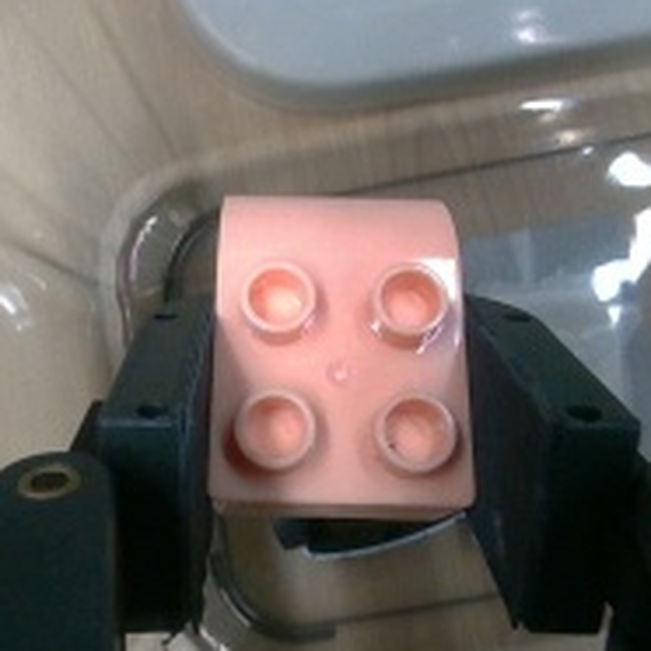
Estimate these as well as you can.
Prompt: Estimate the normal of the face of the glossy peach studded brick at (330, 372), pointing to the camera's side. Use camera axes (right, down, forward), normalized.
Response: x=0.06, y=-0.25, z=-0.97

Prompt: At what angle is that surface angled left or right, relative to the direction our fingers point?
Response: 2 degrees left

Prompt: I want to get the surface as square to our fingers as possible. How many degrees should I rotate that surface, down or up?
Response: turn it 33 degrees down

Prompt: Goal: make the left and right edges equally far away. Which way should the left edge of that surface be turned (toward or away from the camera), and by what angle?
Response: turn it 4 degrees away from the camera

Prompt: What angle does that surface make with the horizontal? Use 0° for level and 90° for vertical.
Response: 9 degrees

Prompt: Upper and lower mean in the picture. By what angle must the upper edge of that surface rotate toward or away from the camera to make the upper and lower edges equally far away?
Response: turn it 11 degrees toward the camera

